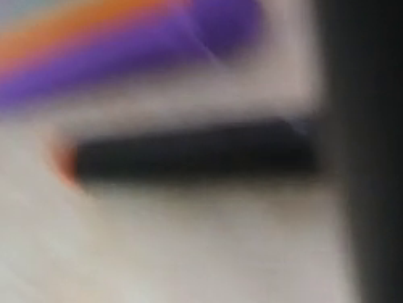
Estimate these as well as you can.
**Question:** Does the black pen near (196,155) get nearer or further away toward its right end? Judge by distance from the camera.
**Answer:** nearer

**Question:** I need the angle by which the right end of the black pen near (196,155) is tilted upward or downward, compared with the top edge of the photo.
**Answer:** 5 deg up

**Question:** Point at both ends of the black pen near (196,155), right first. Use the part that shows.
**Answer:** (320,143) and (68,164)

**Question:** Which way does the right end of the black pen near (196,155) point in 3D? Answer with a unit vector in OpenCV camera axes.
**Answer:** x=0.79, y=-0.07, z=-0.61

